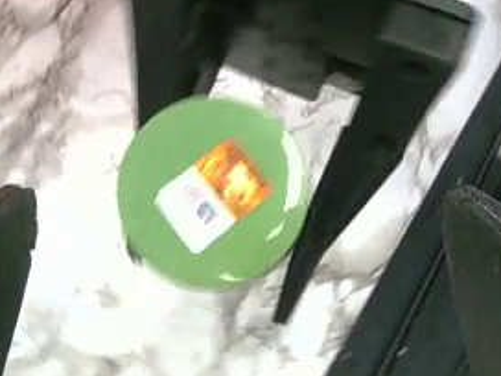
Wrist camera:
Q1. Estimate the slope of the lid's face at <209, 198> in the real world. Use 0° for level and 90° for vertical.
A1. 29 degrees

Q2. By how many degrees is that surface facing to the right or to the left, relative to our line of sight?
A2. 7 degrees to the left

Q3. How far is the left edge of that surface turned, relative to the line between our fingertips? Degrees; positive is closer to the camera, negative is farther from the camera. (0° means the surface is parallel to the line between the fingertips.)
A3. -2

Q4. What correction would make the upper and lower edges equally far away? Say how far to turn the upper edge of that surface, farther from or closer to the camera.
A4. turn it 5 degrees closer to the camera

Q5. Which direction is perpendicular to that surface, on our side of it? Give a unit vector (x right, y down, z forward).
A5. (-0.06, -0.10, -0.99)

